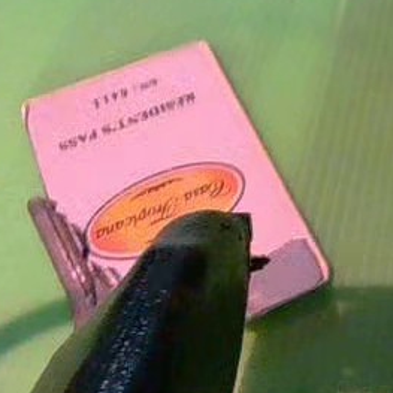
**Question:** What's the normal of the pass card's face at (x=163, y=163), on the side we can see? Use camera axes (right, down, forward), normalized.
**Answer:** (-0.21, -0.50, -0.84)

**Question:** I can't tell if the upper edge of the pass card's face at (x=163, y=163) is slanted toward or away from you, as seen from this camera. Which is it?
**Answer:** Away.

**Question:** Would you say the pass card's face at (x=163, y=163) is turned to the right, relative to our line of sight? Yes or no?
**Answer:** No.

